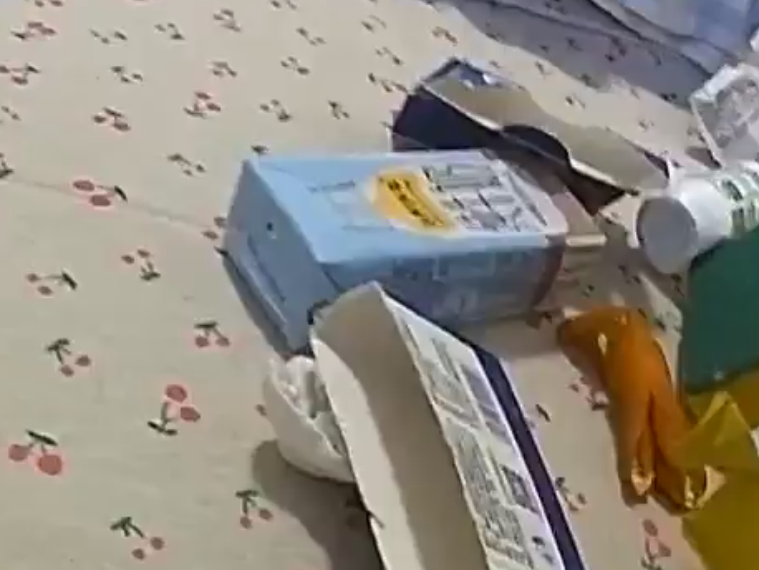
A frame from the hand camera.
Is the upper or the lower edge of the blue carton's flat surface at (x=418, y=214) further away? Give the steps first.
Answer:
Normal (right, down, forward): [0.35, -0.72, -0.60]
Result: The upper edge.
